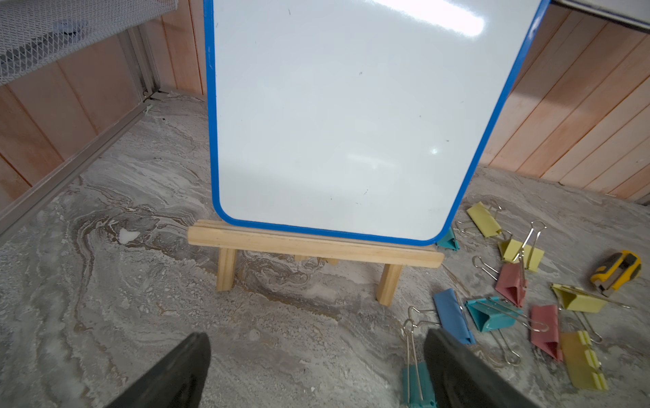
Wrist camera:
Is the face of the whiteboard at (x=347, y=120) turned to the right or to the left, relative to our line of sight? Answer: Right
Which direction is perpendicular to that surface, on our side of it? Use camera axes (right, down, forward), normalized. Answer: (0.11, 0.42, -0.90)
